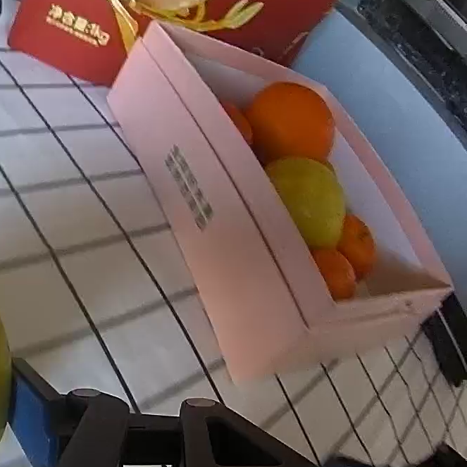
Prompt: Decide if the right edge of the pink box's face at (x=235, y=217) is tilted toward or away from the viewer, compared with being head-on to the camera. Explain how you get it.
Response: Normal (right, down, forward): [-0.65, -0.05, -0.76]
Result: Toward

